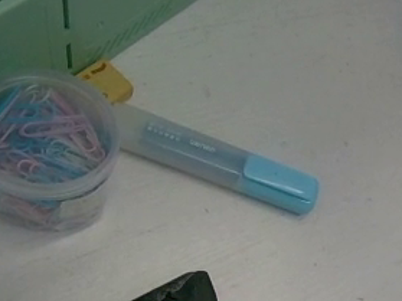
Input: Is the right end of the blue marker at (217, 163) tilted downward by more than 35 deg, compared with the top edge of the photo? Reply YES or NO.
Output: NO
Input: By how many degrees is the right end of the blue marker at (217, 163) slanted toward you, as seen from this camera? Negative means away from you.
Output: 2
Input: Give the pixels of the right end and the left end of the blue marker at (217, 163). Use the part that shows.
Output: (315, 201) and (109, 121)
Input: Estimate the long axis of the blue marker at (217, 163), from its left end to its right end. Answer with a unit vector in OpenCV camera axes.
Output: x=0.93, y=0.36, z=-0.06
